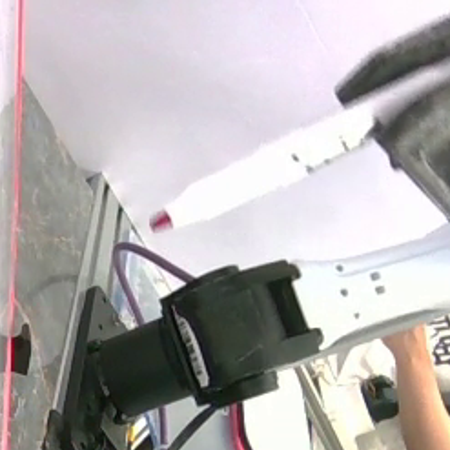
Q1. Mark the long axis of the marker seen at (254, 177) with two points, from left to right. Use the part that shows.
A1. (150, 226) and (374, 120)

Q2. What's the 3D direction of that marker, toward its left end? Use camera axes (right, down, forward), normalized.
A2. x=-0.82, y=0.37, z=-0.43

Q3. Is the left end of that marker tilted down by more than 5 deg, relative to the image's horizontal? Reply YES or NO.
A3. YES

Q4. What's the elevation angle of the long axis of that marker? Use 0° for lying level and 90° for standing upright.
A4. 56 deg.

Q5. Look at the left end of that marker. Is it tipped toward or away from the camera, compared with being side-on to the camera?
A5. Toward.

